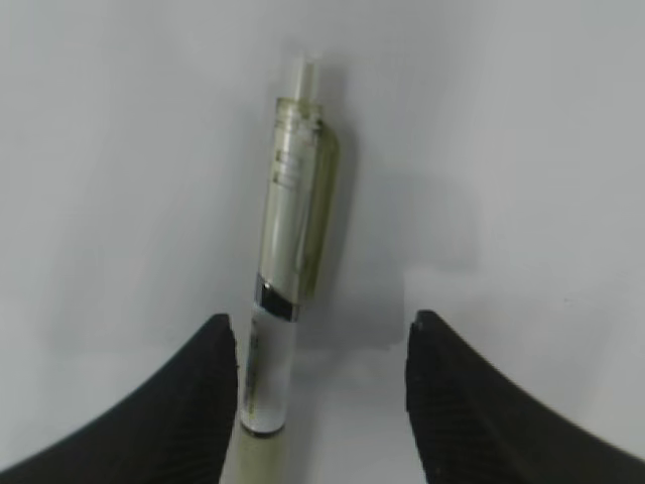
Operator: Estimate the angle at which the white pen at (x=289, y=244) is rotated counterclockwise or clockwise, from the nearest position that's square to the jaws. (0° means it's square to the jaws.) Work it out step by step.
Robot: Ends: upper (x=317, y=60); lower (x=259, y=436)
Axis, lower to upper (right, down, forward): (0.16, -0.95, -0.27)
Fingers: (-0.02, -0.45, 0.89)
Result: Clockwise by 9°
